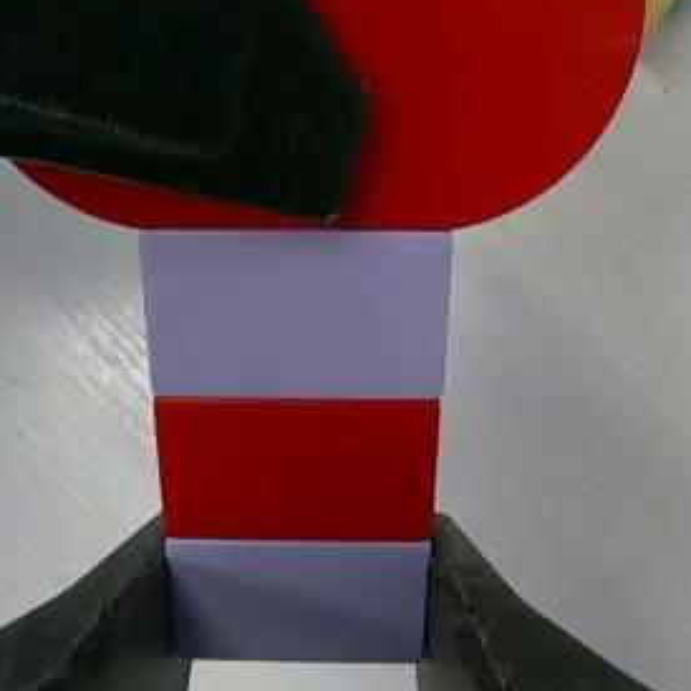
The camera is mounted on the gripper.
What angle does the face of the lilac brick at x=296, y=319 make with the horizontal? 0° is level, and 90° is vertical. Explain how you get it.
Normal (right, down, forward): (0.00, 0.46, -0.89)
Up: (-0.14, -0.01, -0.99)
Result: 29 deg
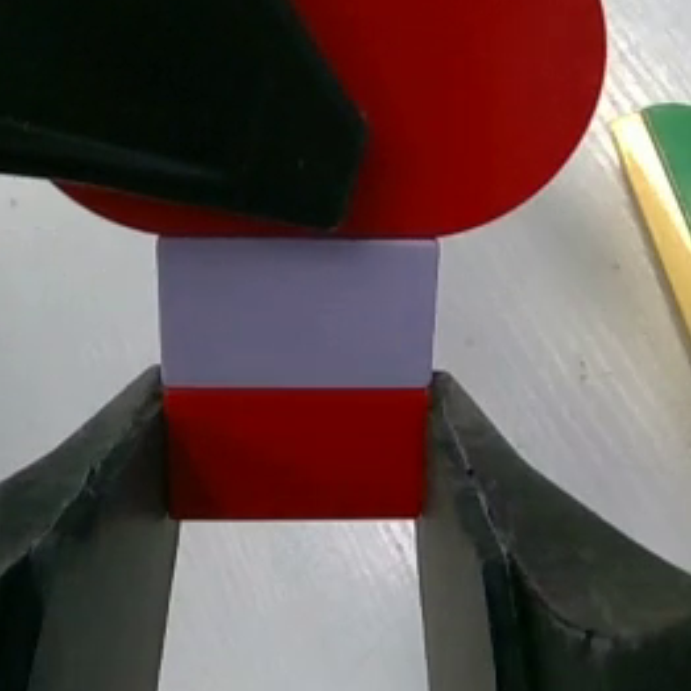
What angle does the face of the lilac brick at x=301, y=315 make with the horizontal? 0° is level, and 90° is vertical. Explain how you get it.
Normal (right, down, forward): (0.01, 0.44, -0.90)
Up: (-0.36, -0.14, -0.92)
Result: 40 deg
